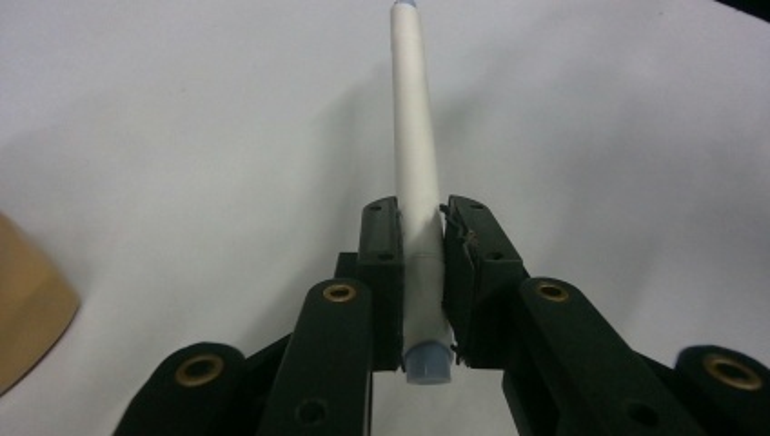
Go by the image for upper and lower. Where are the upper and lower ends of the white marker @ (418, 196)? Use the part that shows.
(401, 0) and (433, 384)
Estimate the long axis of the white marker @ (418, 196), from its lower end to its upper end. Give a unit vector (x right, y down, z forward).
(-0.03, -0.87, 0.49)
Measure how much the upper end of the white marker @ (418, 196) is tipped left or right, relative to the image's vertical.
left by 5°
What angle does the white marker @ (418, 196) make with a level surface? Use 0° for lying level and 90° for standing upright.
0°
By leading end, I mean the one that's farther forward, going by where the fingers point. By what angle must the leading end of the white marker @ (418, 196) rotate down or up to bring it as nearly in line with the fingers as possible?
turn it down by 43°
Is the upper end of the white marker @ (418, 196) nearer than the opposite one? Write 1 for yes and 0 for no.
0
